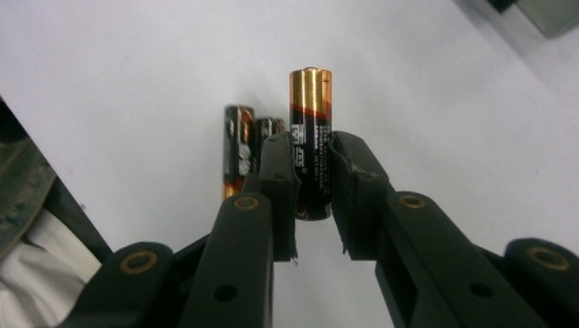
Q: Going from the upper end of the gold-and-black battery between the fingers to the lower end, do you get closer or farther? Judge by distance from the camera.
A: farther
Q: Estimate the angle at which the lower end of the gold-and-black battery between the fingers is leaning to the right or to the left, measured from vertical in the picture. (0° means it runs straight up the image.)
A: right by 2 deg
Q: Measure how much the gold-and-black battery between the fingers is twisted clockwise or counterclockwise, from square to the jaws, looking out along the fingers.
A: CCW by 4 deg
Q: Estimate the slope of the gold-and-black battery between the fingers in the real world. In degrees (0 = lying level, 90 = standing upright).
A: 16 deg
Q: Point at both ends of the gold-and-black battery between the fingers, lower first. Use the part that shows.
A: (316, 219) and (310, 67)
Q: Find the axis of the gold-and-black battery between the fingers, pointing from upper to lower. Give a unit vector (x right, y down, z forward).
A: [0.06, 0.96, 0.26]
